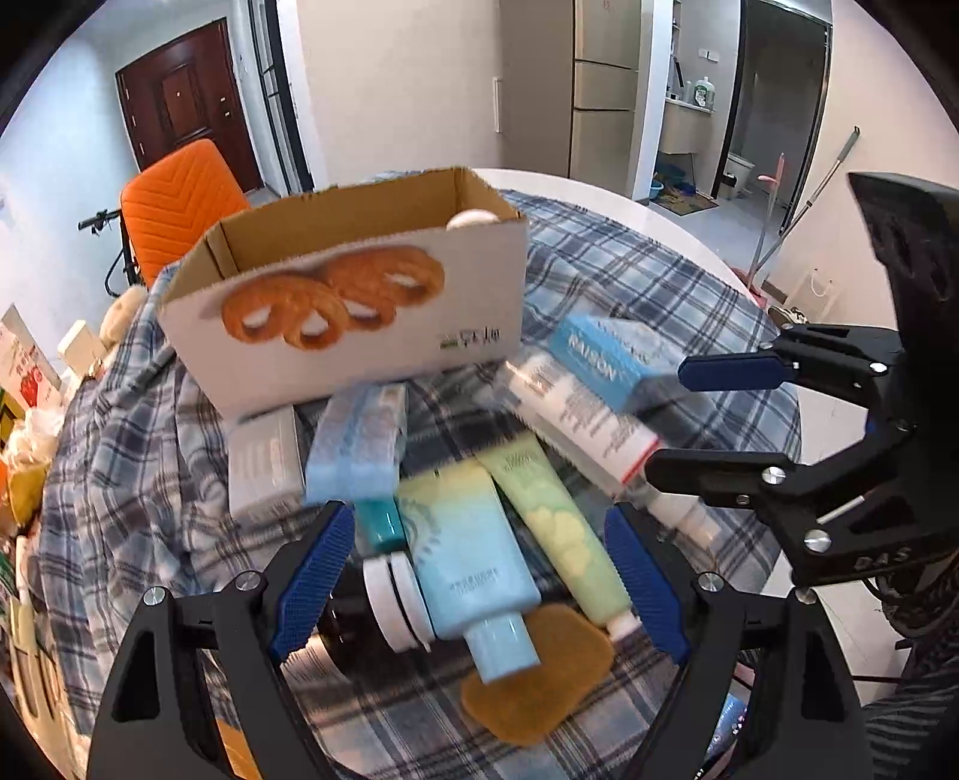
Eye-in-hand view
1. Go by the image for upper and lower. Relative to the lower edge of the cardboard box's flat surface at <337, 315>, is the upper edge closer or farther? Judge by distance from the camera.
Closer.
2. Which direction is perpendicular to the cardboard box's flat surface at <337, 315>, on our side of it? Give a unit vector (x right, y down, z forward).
(0.24, 0.71, -0.66)
